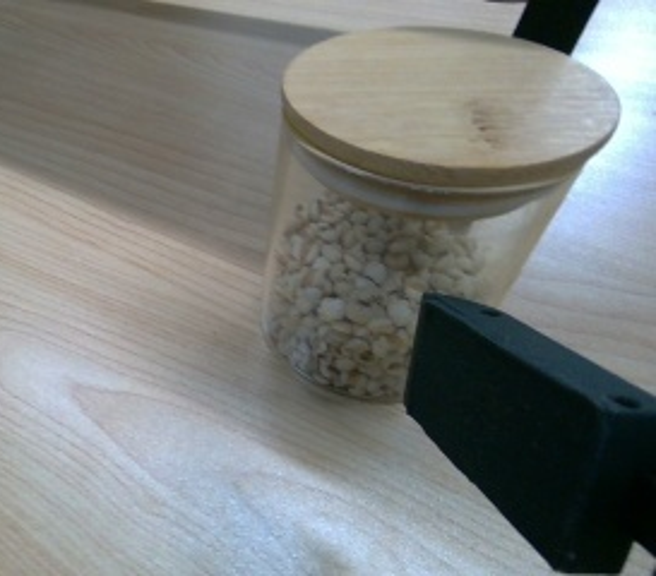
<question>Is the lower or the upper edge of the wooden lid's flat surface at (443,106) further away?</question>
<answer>upper</answer>
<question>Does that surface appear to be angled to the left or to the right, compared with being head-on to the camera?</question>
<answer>right</answer>
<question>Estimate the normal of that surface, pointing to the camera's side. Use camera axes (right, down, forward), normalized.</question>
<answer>x=0.15, y=-0.69, z=-0.71</answer>
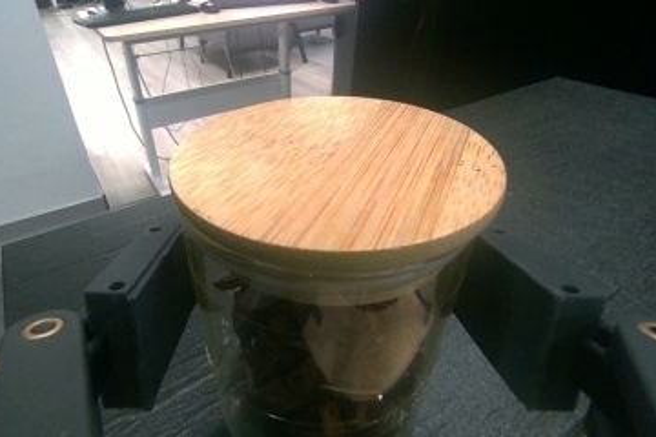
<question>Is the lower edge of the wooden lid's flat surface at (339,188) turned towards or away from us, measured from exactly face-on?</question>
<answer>towards</answer>
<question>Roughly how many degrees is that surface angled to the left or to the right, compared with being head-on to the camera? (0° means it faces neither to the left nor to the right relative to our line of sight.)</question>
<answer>5 deg right</answer>
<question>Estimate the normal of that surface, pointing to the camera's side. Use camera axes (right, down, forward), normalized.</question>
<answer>x=0.04, y=-0.79, z=-0.61</answer>
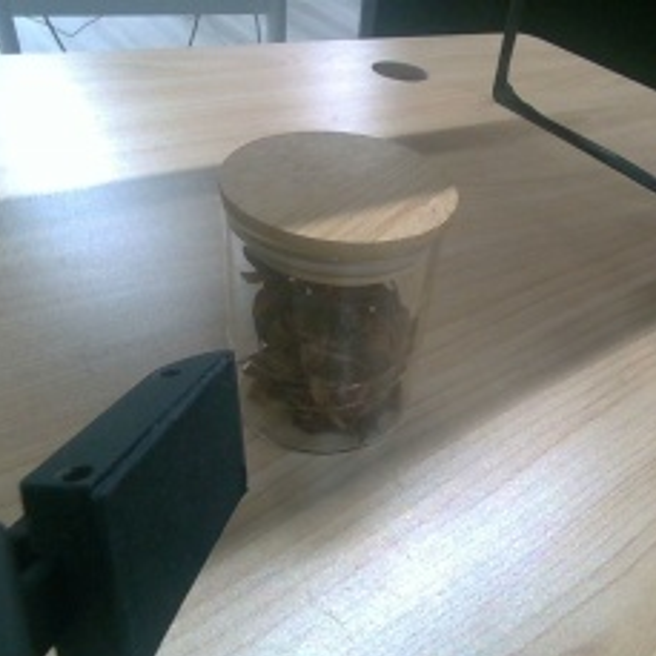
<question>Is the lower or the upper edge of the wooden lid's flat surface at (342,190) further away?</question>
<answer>upper</answer>
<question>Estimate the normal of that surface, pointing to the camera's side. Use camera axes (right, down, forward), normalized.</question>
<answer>x=0.04, y=-0.76, z=-0.64</answer>
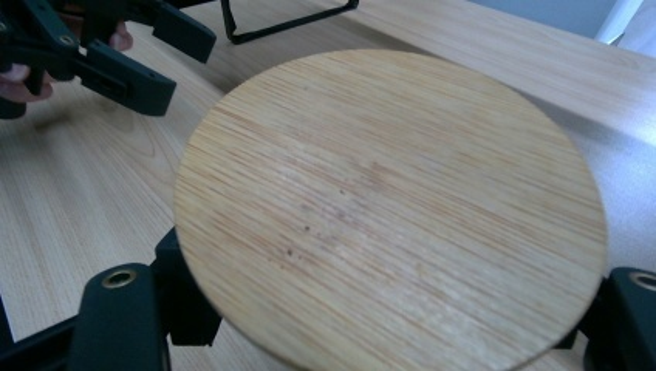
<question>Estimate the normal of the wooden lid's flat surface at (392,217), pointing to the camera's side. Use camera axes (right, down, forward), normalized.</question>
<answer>x=0.00, y=-0.59, z=-0.81</answer>
